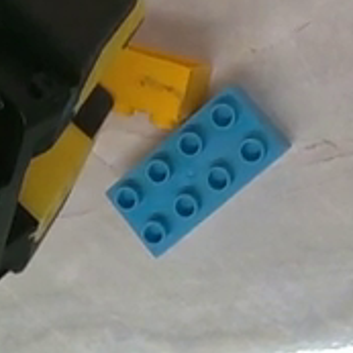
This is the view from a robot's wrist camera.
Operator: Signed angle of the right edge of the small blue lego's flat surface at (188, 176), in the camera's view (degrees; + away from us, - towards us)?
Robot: -15
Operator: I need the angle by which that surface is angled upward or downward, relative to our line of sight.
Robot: 9 deg down.
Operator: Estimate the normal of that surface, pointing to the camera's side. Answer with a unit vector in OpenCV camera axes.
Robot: [-0.28, 0.15, -0.95]
